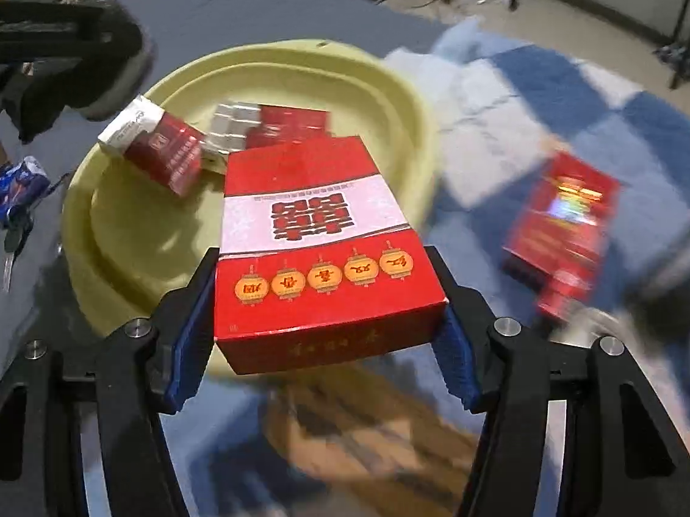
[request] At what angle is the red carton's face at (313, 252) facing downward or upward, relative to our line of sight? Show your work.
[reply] Normal (right, down, forward): [-0.02, -0.64, -0.77]
Result: up by 41 deg
